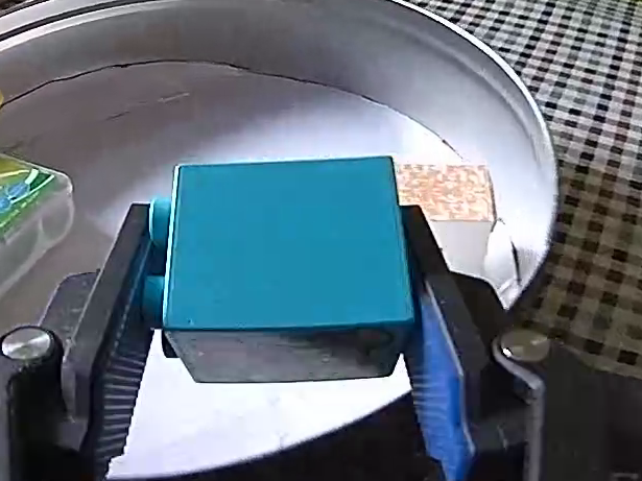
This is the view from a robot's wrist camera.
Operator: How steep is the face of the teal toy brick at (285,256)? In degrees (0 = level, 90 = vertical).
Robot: 16 deg
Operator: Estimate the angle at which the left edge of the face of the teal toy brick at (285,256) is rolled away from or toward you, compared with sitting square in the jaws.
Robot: 3 deg away from me
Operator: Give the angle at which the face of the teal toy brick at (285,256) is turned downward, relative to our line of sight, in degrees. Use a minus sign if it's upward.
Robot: -27
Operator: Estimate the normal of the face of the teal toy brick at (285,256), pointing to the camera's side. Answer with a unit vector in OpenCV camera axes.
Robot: [0.02, -0.47, -0.88]
